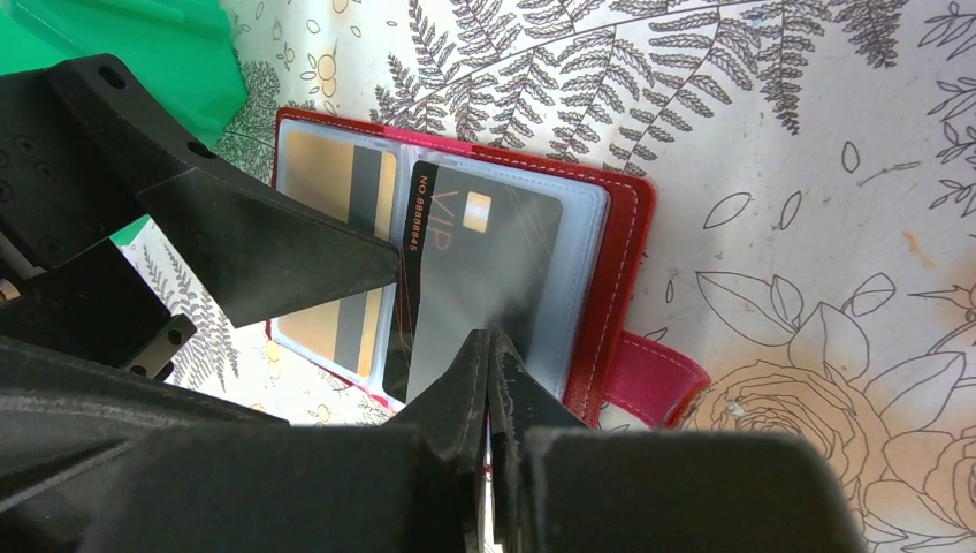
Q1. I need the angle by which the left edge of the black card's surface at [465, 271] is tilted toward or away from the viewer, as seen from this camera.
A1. 36 degrees away from the viewer.

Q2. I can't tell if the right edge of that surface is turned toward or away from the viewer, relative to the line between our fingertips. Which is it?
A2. Toward the viewer.

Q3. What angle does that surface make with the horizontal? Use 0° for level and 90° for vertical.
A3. 2 degrees.

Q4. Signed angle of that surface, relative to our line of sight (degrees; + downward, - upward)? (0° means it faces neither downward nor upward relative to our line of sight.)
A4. 8

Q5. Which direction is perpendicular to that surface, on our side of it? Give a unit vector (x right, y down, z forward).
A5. (-0.55, 0.12, -0.83)

